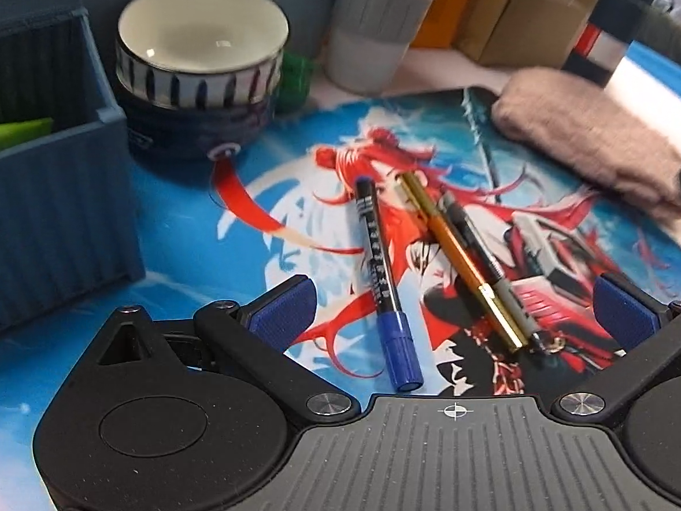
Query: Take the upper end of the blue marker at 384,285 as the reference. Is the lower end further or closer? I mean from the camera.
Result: Closer.
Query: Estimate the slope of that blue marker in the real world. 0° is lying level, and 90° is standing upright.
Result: 0°.
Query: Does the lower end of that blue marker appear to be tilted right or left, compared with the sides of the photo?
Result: Right.
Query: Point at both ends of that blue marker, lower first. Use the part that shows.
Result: 409,392 and 363,177
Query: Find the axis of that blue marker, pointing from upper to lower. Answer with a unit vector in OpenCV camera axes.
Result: (0.09, 0.78, -0.62)
